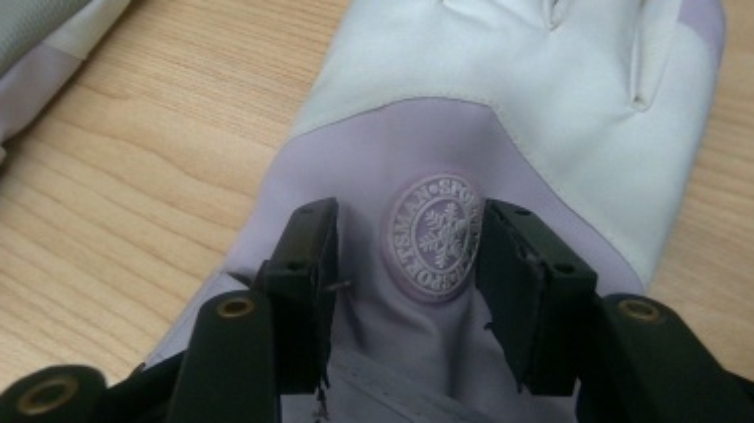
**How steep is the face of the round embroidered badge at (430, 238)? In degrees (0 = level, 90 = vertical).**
13°

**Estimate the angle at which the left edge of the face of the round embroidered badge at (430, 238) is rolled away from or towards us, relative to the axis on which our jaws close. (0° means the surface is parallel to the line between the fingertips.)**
0°

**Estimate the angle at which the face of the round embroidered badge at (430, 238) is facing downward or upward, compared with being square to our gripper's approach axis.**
26° up

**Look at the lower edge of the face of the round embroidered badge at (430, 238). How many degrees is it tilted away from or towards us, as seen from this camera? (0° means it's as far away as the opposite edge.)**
5° towards

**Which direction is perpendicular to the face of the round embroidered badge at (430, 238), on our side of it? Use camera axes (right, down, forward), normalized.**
(0.03, -0.15, -0.99)

